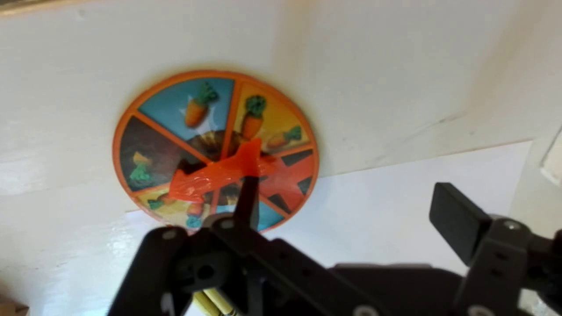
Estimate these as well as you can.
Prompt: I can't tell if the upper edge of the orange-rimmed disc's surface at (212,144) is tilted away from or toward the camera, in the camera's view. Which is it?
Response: Toward

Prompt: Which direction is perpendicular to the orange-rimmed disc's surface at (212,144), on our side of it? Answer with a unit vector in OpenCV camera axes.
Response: (0.08, 0.53, -0.84)

